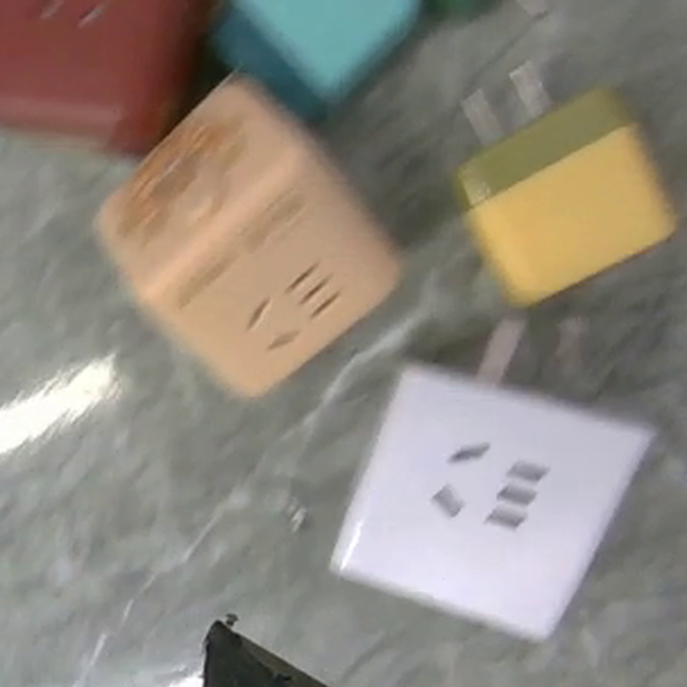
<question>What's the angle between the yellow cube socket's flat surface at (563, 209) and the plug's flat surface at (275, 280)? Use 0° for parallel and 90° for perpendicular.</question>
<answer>40°</answer>
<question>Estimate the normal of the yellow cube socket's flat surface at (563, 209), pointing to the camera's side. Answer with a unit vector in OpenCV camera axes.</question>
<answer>[-0.02, 0.06, -1.00]</answer>
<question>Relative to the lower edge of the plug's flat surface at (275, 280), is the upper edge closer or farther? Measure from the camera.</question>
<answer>closer</answer>
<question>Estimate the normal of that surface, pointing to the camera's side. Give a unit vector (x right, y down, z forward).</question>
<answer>[0.41, 0.53, -0.74]</answer>
